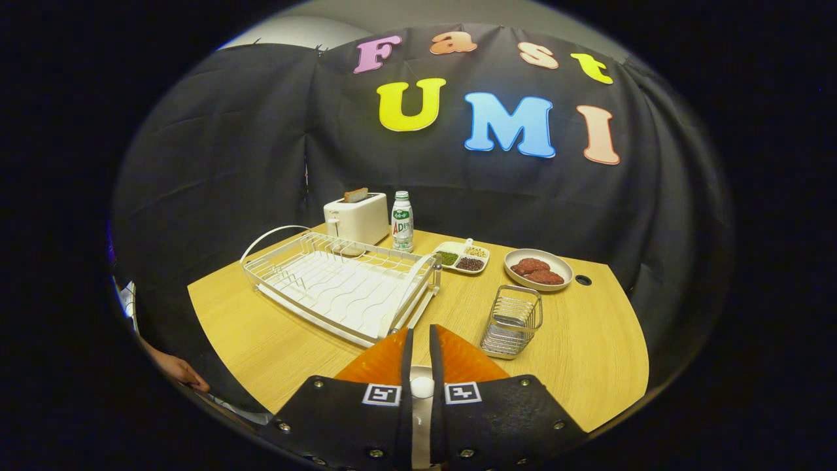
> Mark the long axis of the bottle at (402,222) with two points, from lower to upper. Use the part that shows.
(403,253) and (401,191)
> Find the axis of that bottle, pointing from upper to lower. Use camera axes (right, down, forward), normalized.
[0.01, 0.96, 0.28]
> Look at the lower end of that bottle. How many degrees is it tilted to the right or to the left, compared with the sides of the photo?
2° right.
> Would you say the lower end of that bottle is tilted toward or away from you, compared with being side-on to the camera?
Away.
